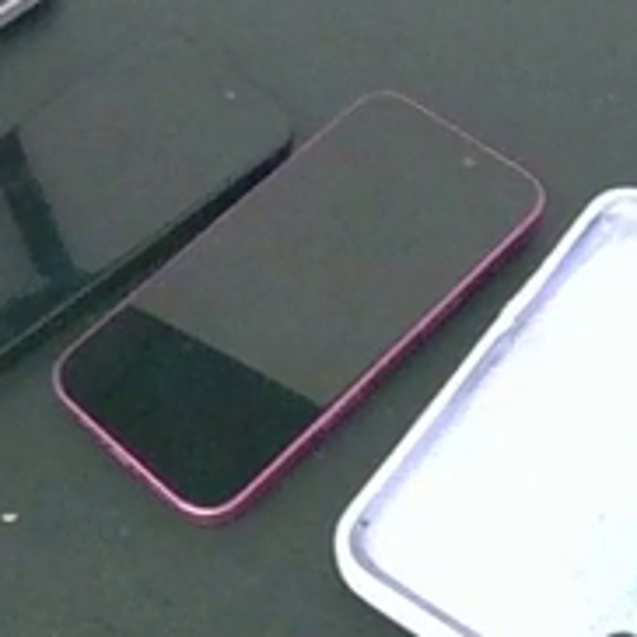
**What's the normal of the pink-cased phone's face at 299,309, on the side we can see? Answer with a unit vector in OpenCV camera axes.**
(-0.06, -0.54, -0.84)

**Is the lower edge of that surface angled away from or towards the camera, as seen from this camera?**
Towards the camera.

